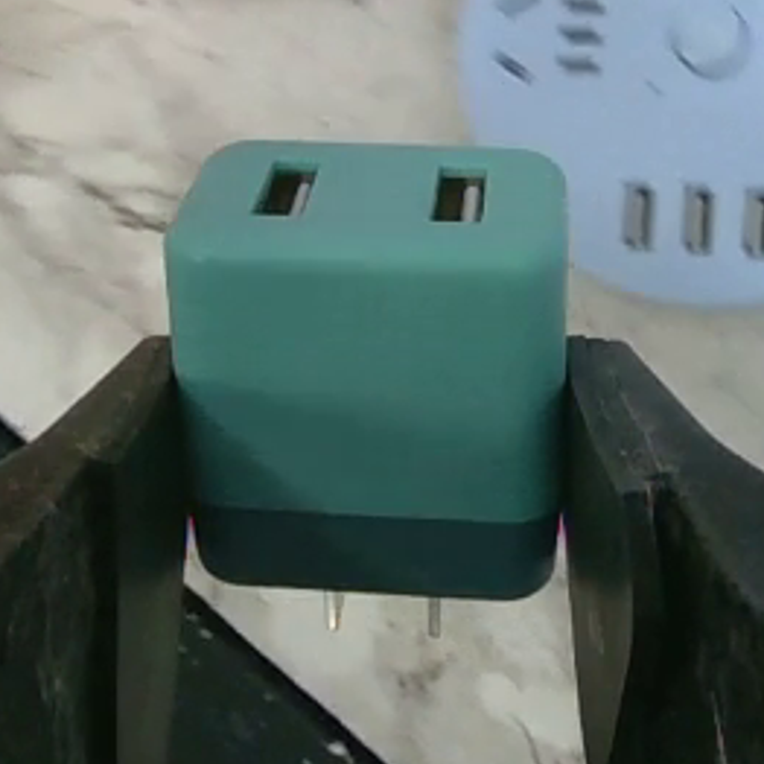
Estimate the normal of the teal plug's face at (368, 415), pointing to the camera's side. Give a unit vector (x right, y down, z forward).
x=-0.11, y=0.53, z=-0.84
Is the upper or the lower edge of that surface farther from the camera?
lower
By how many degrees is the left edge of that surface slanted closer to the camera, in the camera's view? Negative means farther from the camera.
-8
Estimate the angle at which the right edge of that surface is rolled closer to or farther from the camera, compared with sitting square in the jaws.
4° closer
